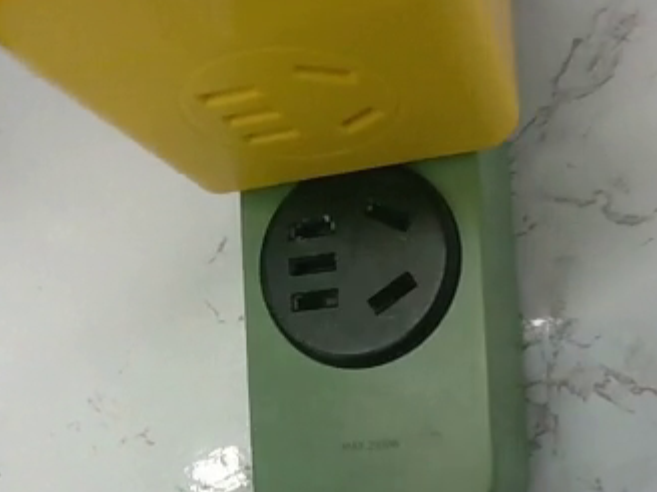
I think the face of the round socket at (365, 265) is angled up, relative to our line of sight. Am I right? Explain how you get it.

Normal (right, down, forward): x=-0.37, y=-0.31, z=-0.88
Result: yes

